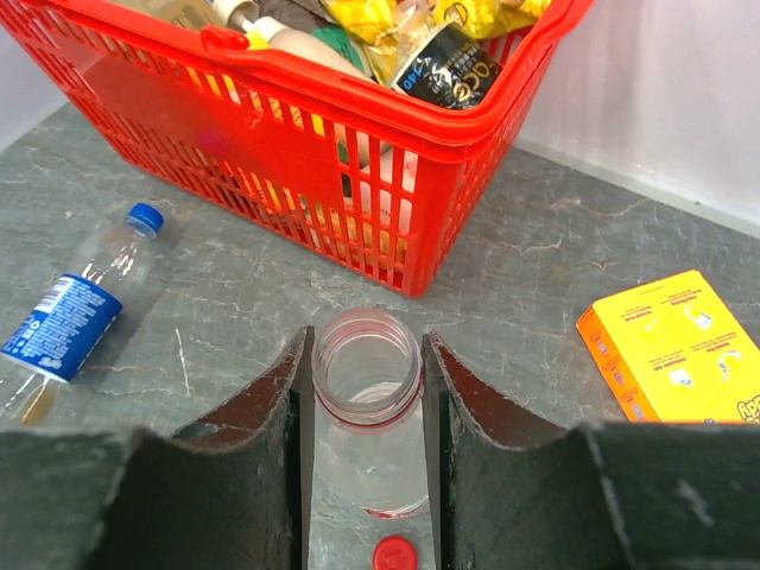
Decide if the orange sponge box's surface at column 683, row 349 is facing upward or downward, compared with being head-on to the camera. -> Upward.
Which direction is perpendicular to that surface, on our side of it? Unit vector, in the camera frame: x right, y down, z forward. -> (-0.02, -0.48, -0.88)
